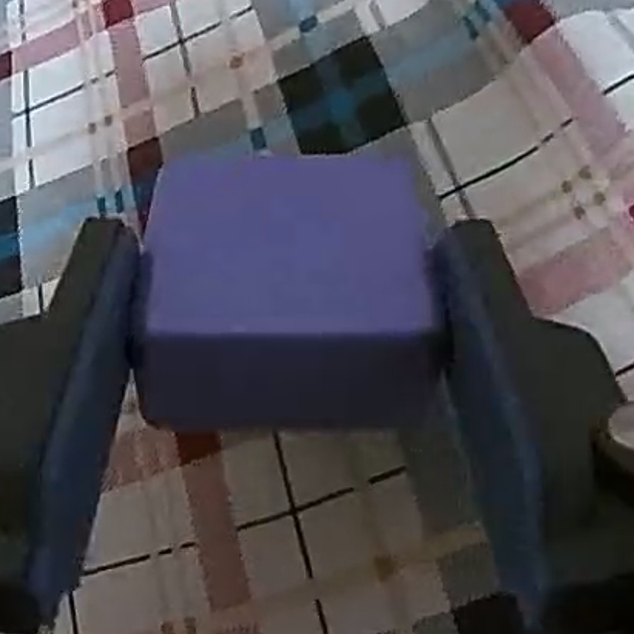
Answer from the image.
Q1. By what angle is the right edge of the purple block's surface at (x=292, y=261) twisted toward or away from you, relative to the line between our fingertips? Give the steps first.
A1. Normal (right, down, forward): x=0.08, y=-0.64, z=-0.76
Line between the fingertips: x=1.00, y=0.00, z=0.04
Result: 3 degrees away from me

